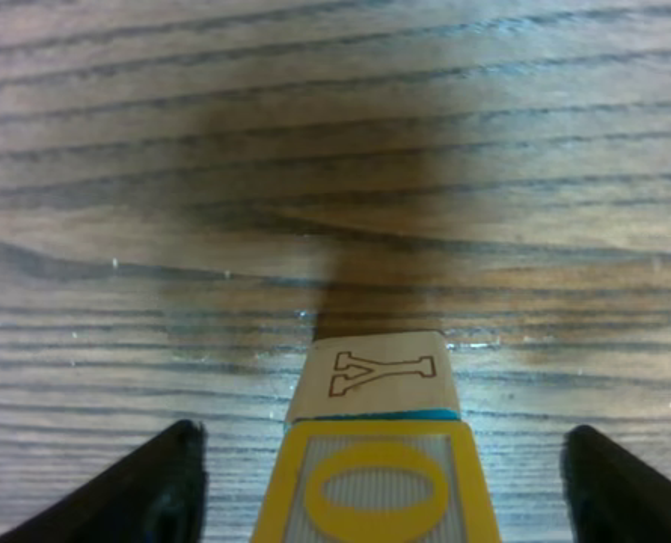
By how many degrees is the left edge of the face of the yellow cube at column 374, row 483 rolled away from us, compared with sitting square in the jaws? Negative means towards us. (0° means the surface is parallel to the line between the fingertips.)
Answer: 2
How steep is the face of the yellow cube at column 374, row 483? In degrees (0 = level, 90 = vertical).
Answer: 86 deg
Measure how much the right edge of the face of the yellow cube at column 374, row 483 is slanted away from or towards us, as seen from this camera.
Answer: 5 deg towards us
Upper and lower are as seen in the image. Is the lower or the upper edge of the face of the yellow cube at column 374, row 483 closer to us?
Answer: the lower edge
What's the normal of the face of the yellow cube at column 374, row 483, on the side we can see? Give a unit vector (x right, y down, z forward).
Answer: x=-0.08, y=-0.93, z=-0.36
